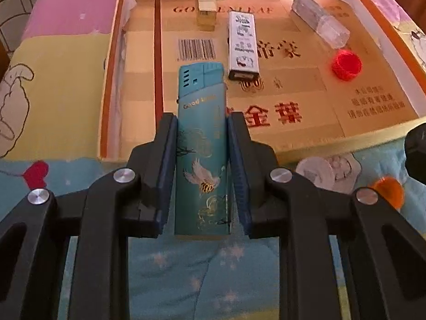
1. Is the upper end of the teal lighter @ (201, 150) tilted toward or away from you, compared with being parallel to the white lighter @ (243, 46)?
Toward
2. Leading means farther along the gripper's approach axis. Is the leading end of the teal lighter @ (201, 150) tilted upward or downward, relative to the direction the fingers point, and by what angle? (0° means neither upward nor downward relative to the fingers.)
Up by 41°
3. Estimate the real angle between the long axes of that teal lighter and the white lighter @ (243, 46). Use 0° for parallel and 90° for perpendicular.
13°
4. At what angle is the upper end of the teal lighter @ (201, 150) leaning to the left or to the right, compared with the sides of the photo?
Left by 2°
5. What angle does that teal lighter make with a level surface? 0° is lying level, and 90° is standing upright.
12°
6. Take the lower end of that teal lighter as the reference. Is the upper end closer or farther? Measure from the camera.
Farther
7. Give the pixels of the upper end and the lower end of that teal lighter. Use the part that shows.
(197, 62) and (204, 237)
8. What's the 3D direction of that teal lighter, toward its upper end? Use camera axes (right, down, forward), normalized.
x=-0.05, y=-0.98, z=0.19
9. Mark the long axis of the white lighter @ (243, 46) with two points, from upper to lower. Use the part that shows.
(242, 10) and (244, 81)
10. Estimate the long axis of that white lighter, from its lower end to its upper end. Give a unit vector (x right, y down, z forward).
x=0.06, y=-0.92, z=0.38
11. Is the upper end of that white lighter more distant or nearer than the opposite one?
More distant
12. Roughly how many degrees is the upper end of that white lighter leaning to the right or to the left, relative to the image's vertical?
Left by 2°
